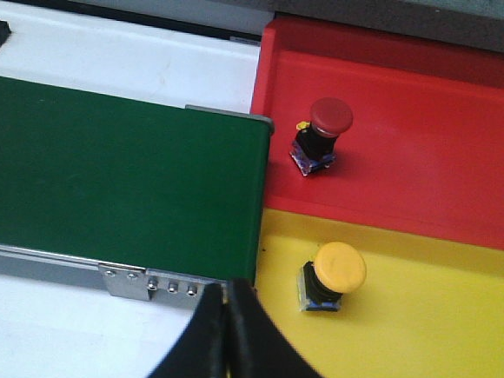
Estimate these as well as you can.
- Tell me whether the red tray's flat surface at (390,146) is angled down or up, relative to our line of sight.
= up
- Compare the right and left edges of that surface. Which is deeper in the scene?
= right
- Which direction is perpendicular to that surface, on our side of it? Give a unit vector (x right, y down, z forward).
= [0.14, -0.52, -0.85]
